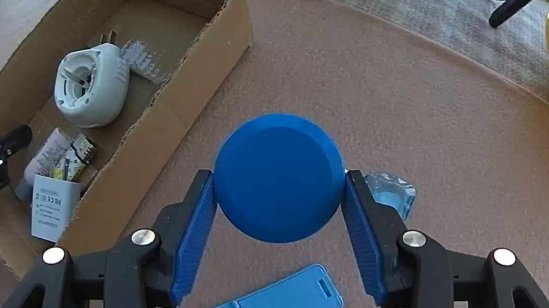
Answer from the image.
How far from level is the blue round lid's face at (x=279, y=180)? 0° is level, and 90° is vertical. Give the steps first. Normal (right, down, forward): x=-0.01, y=0.00, z=-1.00
Up: x=-0.07, y=-0.32, z=-0.95
Result: 19°
